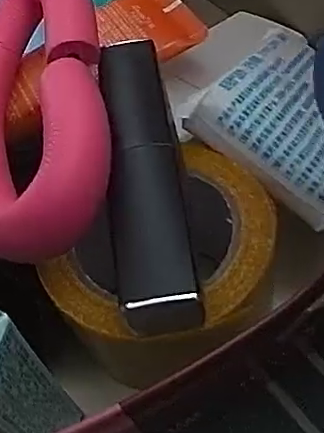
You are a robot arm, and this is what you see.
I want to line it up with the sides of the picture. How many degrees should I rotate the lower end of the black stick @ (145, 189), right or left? turn it left by 7 deg
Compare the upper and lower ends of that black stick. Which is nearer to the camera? the lower end
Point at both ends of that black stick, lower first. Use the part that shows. (163, 334) and (127, 40)
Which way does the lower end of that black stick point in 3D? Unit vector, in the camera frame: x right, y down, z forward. (0.11, 0.84, -0.53)
